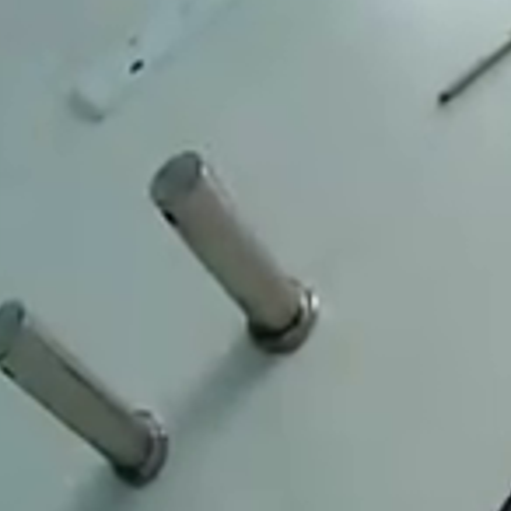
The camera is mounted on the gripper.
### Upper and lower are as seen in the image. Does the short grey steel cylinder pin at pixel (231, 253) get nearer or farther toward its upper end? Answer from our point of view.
nearer

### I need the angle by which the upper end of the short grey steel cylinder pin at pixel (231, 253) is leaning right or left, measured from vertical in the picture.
left by 38 deg

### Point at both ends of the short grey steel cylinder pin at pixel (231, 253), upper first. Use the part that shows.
(164, 163) and (304, 339)

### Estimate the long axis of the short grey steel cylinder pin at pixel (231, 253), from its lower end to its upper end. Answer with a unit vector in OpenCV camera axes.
(-0.51, -0.61, -0.61)

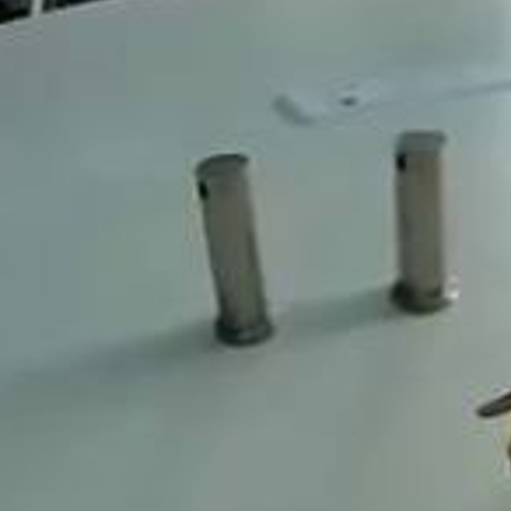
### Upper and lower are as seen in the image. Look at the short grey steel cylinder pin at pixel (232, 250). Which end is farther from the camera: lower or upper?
lower

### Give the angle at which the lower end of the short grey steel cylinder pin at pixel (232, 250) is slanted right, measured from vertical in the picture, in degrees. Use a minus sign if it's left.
8

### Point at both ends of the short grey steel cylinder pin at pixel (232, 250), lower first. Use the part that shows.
(248, 345) and (221, 154)

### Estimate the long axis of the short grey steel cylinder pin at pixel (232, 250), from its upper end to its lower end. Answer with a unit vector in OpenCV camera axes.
(0.13, 0.87, 0.48)

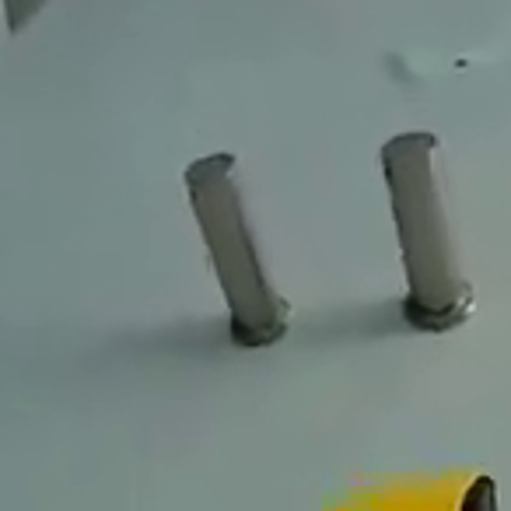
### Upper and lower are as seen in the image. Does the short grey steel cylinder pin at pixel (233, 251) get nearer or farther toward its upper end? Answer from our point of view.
nearer

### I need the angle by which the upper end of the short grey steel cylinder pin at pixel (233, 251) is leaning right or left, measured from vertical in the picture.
left by 20 deg

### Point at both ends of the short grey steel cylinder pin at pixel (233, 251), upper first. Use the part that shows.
(202, 159) and (270, 342)

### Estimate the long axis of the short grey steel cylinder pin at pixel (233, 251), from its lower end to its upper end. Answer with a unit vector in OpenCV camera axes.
(-0.31, -0.81, -0.50)

